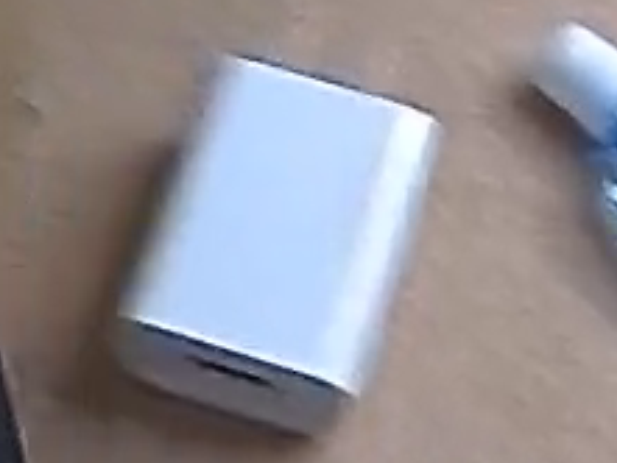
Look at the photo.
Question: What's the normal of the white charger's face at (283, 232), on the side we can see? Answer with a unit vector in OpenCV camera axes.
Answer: [0.09, -0.42, -0.90]

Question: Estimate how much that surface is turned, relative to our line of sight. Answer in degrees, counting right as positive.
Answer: 5

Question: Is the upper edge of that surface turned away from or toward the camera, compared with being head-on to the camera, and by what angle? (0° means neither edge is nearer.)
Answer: 25 degrees away

